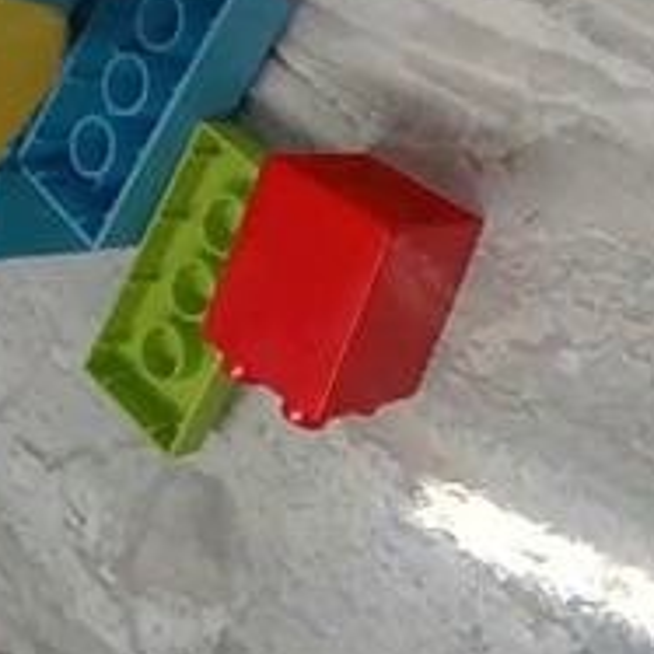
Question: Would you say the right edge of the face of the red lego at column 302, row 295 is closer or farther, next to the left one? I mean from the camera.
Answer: closer

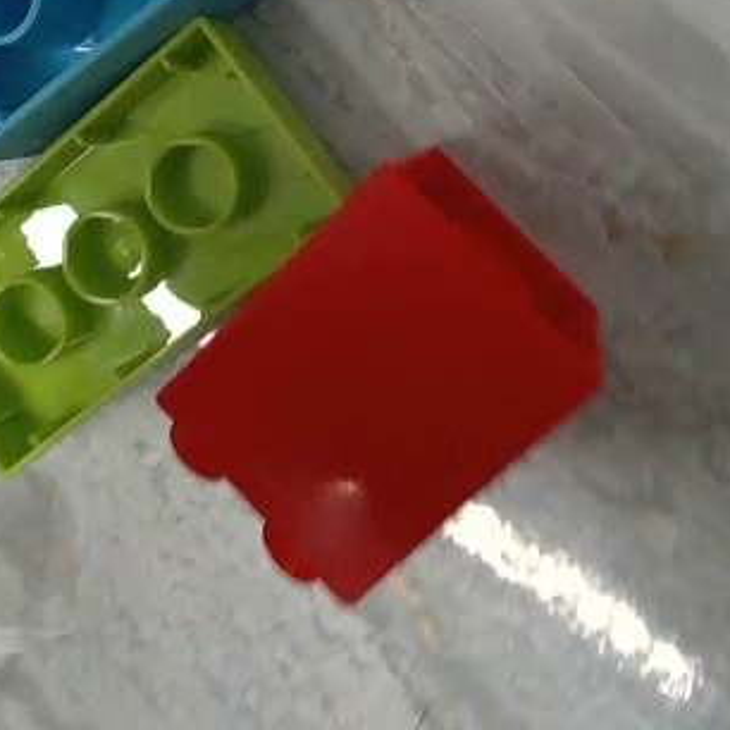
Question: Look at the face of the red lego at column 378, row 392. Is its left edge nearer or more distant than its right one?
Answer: more distant

